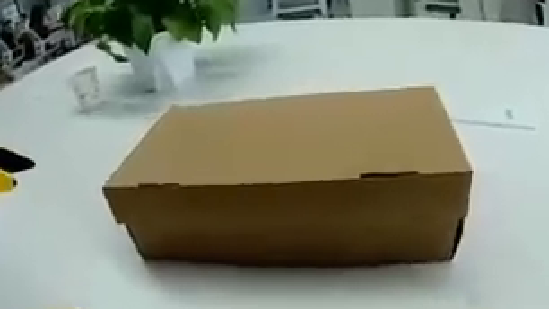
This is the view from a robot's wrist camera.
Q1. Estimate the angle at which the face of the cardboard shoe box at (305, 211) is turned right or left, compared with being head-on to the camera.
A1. 8° left

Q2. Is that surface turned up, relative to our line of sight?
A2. nope

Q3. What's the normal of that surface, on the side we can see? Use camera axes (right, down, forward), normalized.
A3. [-0.17, 0.54, -0.83]

